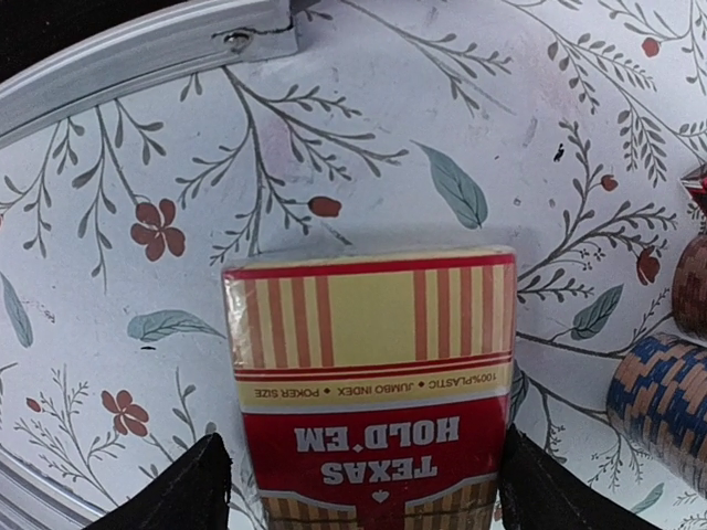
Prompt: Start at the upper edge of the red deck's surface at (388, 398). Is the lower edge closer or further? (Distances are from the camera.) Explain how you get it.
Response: Normal (right, down, forward): x=0.03, y=0.11, z=-0.99
Result: Further.

